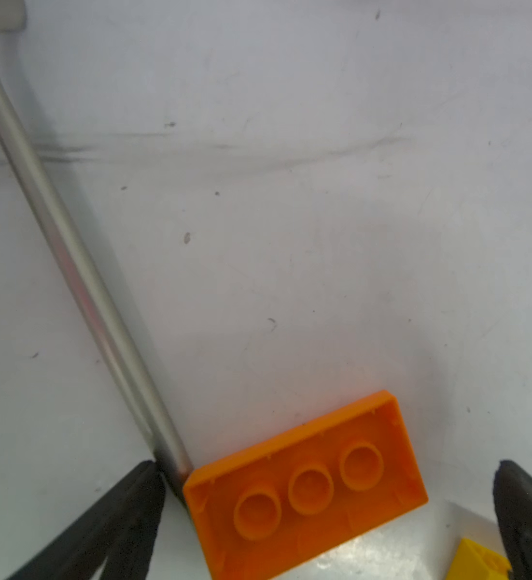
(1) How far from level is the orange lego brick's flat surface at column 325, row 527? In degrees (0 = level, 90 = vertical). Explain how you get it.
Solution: Normal (right, down, forward): x=-0.05, y=-0.09, z=-0.99
Up: x=-0.04, y=-0.04, z=-1.00
Result: 3°
